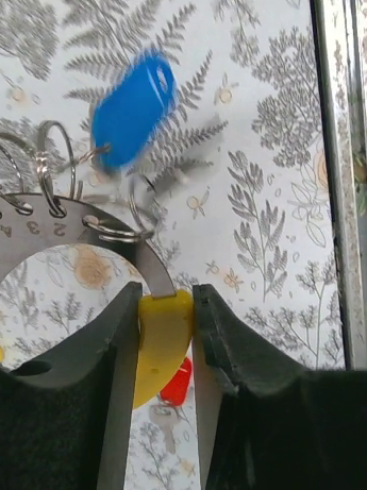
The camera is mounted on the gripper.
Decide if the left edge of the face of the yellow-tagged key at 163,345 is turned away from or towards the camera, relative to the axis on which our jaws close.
towards
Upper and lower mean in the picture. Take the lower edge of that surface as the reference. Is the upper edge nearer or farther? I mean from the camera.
nearer
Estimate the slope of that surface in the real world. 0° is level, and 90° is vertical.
22°
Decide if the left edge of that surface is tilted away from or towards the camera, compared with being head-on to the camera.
towards
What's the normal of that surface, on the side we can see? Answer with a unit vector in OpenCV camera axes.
(0.16, 0.52, -0.84)
